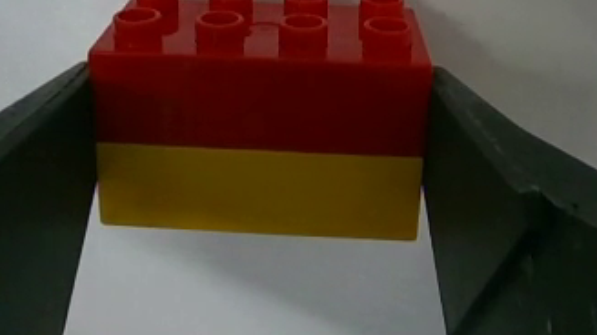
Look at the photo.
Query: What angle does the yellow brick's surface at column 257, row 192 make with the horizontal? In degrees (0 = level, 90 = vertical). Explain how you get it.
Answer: Normal (right, down, forward): [-0.03, 0.57, -0.82]
Up: [-0.10, 0.50, -0.86]
Result: 7°
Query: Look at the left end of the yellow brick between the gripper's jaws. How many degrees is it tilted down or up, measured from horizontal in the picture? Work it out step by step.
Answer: Ends: left column 94, row 183; right column 421, row 202
Result: up by 3°
